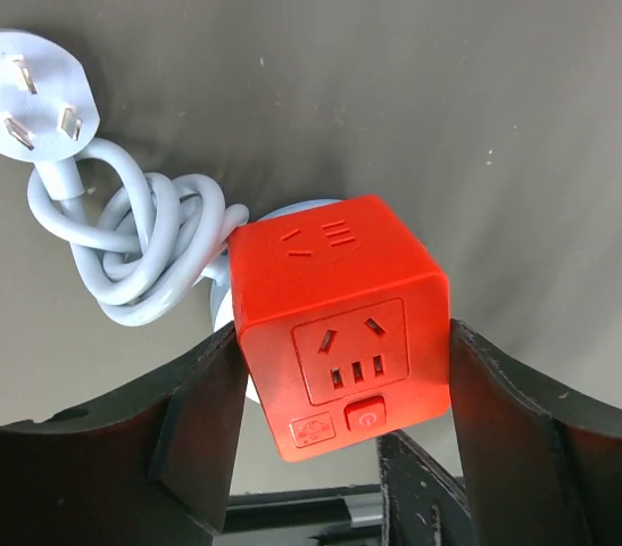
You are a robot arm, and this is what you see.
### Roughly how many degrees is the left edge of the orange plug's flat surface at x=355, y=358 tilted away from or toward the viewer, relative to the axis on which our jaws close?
15 degrees toward the viewer

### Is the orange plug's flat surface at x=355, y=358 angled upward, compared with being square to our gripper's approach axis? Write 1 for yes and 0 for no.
1

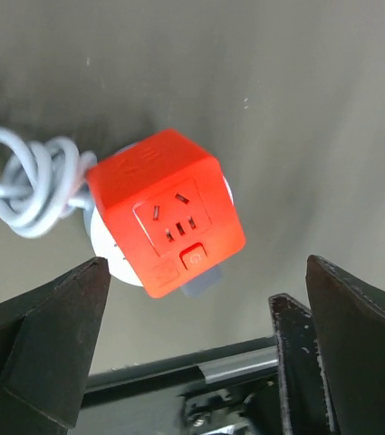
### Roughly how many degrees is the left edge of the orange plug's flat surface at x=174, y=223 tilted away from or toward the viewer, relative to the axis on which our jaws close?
23 degrees toward the viewer

